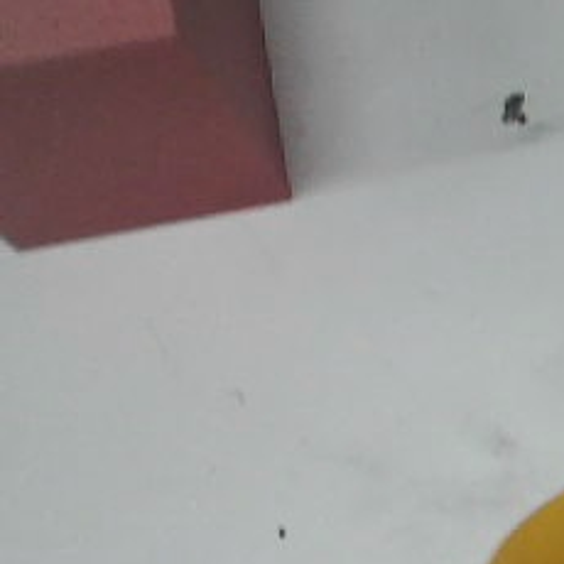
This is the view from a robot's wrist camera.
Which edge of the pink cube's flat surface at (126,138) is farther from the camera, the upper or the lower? Lower.
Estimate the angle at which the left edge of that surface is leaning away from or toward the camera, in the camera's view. 6° toward.
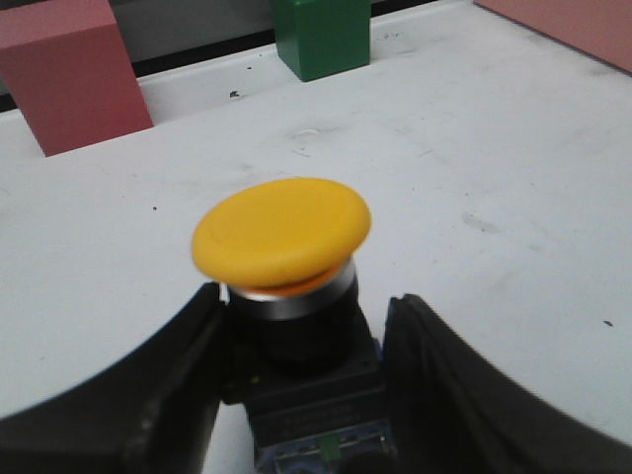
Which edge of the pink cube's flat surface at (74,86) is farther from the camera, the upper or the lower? Lower.
